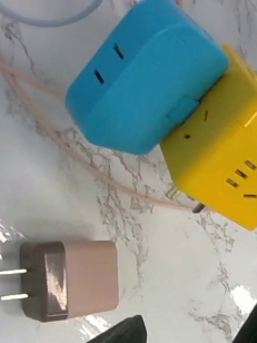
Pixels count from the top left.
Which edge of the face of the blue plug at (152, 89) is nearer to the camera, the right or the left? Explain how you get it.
Normal (right, down, forward): (0.44, 0.68, -0.59)
Result: The left edge.
